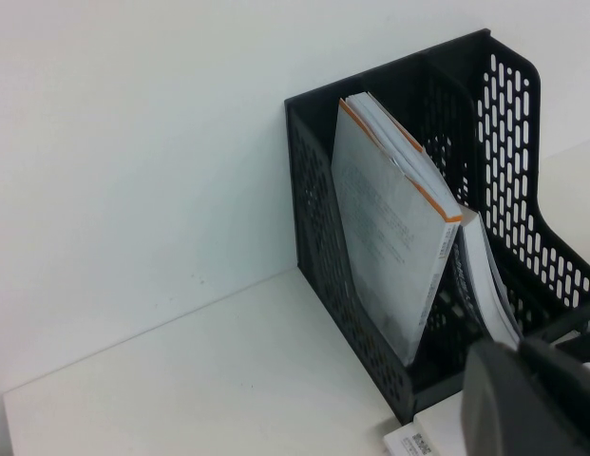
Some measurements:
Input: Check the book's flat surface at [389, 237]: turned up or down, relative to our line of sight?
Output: down
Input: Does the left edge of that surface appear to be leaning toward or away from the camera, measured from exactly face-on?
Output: away
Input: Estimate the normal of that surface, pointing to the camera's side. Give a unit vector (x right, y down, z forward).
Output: [-0.90, 0.31, -0.31]
